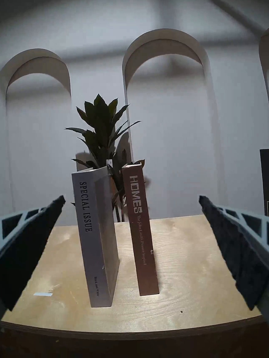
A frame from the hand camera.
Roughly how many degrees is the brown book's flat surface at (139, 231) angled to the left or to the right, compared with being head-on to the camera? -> To the left by 1 deg
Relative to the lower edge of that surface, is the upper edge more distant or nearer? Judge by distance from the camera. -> Nearer
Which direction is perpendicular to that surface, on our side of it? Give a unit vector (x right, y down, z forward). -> (-0.04, 0.12, -0.99)
